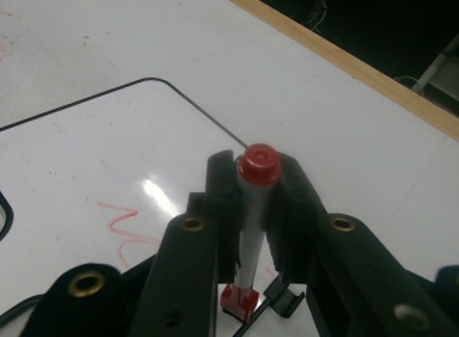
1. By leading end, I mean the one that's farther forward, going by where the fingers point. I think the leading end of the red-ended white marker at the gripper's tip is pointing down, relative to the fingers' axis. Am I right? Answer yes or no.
yes
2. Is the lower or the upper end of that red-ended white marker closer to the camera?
the upper end
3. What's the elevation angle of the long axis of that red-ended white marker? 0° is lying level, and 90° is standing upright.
76°
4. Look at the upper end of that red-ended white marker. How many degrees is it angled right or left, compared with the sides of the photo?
9° right
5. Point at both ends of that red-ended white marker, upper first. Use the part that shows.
<265, 144> and <238, 319>
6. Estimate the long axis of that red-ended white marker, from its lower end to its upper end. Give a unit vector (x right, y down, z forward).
(0.06, -0.79, -0.61)
